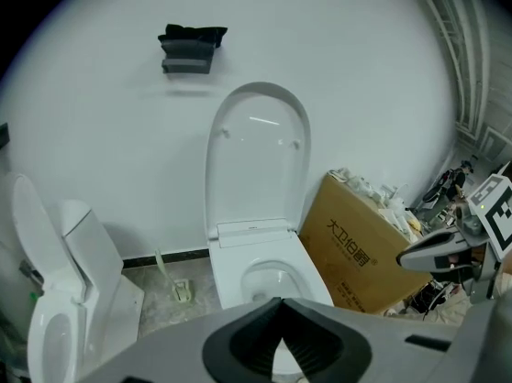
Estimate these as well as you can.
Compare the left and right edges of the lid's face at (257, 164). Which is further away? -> Right.
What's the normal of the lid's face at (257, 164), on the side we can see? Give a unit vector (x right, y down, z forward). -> [0.30, 0.28, -0.91]
